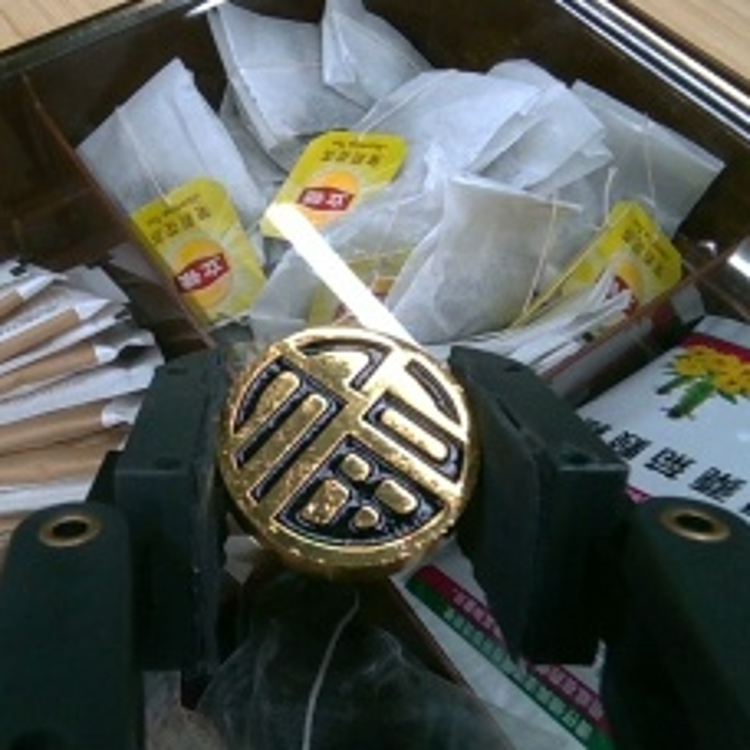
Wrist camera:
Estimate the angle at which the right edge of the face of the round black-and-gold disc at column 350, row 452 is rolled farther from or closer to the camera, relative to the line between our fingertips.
5 degrees closer

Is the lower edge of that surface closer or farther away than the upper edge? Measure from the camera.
Closer

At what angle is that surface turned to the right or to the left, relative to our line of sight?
0 degrees

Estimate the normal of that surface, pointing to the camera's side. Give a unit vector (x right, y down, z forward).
(0.03, -0.51, -0.86)

